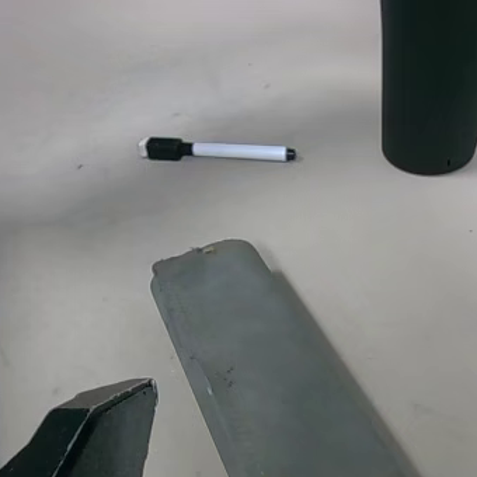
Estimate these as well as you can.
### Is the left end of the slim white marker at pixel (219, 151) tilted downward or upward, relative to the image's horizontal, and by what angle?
up by 3 deg

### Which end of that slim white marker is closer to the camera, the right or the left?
right

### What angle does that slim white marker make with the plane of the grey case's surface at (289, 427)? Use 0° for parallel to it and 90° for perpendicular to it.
1 deg

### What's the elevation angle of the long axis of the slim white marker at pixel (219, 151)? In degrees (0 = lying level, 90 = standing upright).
1 deg

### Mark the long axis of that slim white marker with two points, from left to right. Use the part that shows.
(139, 147) and (296, 154)

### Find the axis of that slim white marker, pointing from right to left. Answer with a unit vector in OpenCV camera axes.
[-0.95, -0.07, 0.29]

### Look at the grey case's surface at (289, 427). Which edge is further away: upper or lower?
upper

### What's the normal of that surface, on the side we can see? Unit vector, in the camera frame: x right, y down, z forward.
[-0.14, -0.79, -0.60]

